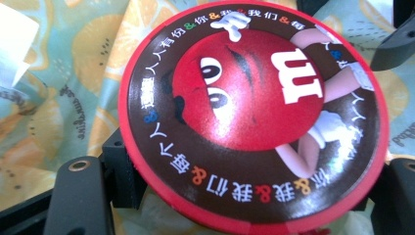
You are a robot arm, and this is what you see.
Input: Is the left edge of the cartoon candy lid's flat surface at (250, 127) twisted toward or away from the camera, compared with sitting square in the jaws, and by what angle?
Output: toward the camera by 1°
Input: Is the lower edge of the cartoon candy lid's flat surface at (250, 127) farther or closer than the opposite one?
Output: closer
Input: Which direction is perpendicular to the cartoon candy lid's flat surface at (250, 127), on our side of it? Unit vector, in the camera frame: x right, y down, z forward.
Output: (0.02, -0.42, -0.91)
